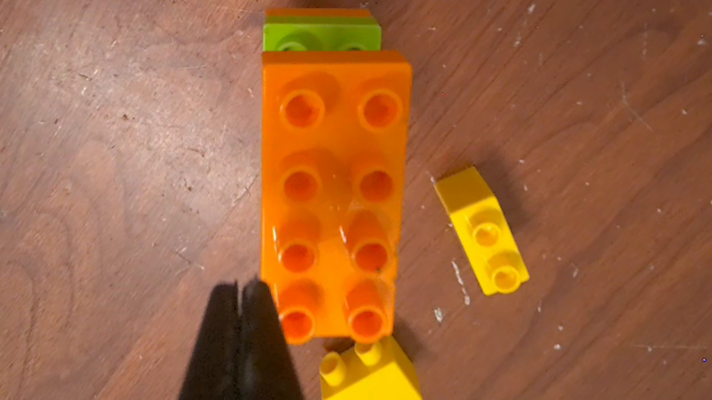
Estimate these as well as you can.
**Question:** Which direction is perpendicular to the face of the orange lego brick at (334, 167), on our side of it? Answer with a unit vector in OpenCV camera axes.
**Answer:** (0.17, 0.46, -0.87)

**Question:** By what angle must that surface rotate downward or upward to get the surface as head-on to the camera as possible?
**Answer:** Turn it upward by 25 degrees.

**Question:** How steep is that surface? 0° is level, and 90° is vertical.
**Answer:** 4 degrees.

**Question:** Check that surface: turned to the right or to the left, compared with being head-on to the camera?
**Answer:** To the right.

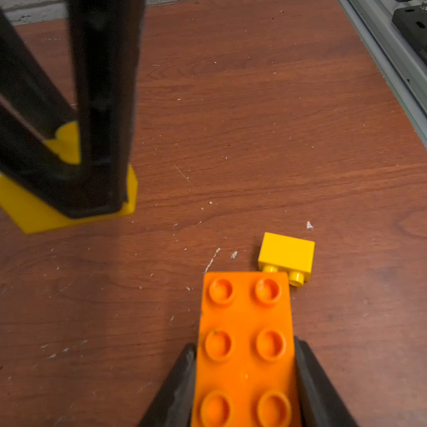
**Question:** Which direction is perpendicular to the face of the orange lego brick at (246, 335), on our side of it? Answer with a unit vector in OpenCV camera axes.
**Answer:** (-0.18, -0.53, -0.83)

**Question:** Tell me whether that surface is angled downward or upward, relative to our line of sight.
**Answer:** Upward.

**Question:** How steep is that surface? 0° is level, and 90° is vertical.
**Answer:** 2 degrees.

